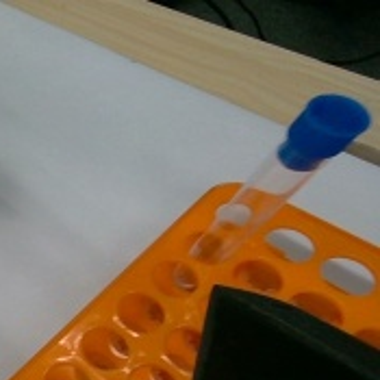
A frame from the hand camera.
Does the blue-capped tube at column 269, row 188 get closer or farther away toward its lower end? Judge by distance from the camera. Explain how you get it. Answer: Ends: lower column 201, row 261; upper column 354, row 100
Axis, upper to lower (right, down, forward): x=-0.31, y=0.54, z=0.79
Result: Farther away.
